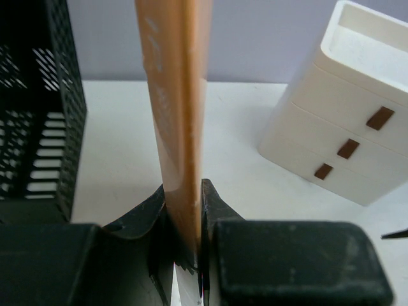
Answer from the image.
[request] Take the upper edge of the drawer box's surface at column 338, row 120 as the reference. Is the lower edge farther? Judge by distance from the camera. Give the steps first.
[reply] Normal (right, down, forward): (-0.42, 0.65, -0.63)
Result: Yes.
